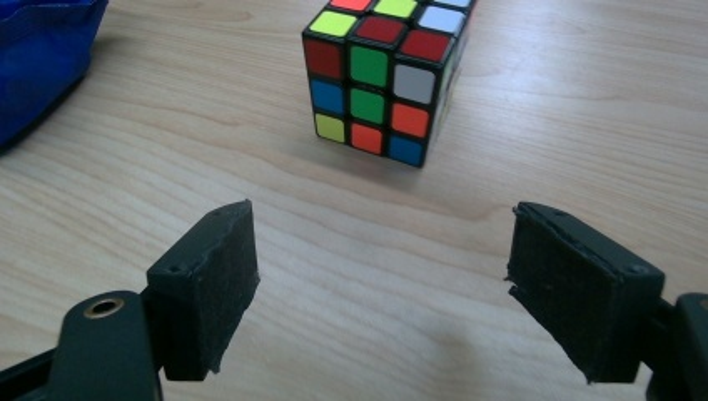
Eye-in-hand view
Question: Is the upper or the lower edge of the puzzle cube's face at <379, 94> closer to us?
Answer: The upper edge

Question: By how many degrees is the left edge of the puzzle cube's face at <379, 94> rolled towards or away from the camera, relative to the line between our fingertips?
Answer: 23 deg away from the camera

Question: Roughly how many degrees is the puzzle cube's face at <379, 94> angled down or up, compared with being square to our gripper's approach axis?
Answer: 38 deg down

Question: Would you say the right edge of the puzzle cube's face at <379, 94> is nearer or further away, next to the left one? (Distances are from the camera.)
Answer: Nearer

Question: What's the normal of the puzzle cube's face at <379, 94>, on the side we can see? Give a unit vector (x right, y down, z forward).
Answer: [-0.39, 0.76, -0.52]

